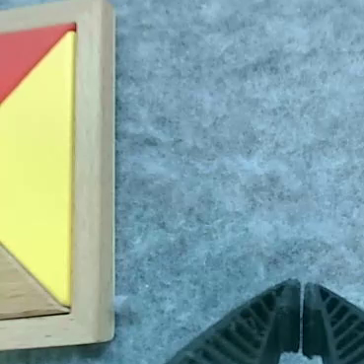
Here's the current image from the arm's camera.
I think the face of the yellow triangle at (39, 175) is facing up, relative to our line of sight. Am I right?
yes
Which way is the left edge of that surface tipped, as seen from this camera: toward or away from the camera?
away
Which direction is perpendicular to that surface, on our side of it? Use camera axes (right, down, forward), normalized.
x=-0.38, y=-0.23, z=-0.89
